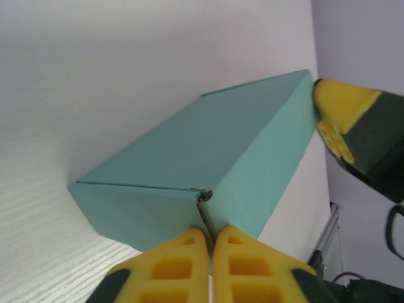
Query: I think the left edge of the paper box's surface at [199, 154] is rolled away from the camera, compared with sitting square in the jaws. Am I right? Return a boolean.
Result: True
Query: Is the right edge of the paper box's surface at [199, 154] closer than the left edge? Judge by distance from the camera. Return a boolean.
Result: True
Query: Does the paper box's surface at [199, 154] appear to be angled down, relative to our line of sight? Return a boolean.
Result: False
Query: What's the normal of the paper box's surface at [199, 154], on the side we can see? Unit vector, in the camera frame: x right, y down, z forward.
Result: [-0.35, -0.86, -0.38]
